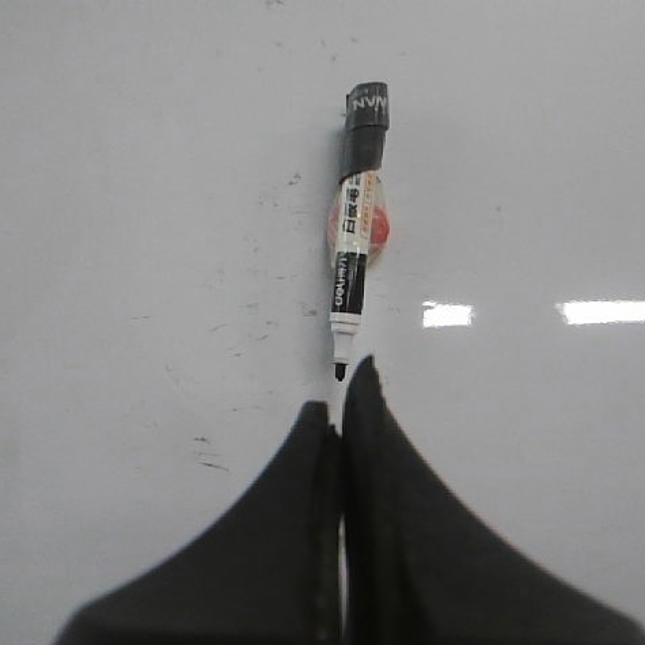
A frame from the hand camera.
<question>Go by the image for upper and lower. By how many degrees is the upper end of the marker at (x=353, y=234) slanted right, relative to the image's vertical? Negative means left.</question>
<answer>6</answer>
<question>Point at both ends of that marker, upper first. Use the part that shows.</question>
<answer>(x=368, y=81) and (x=338, y=380)</answer>
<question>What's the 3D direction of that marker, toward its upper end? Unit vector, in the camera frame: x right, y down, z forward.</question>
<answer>(0.10, -0.99, -0.02)</answer>
